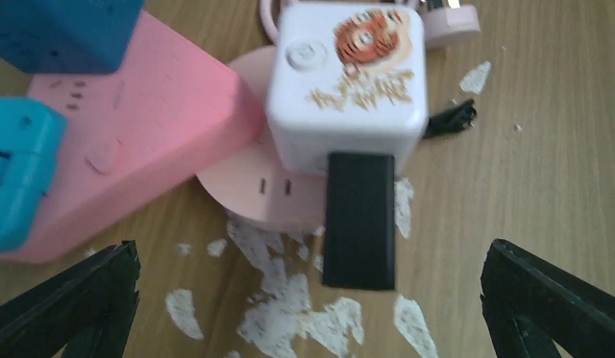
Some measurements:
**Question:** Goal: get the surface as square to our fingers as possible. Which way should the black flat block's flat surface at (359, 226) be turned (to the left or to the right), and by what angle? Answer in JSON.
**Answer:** {"turn": "right", "degrees": 3}

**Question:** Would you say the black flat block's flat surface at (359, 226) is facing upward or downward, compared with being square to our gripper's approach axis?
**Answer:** up

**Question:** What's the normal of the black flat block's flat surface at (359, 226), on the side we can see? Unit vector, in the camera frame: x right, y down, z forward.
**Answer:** (-0.05, -0.22, -0.97)

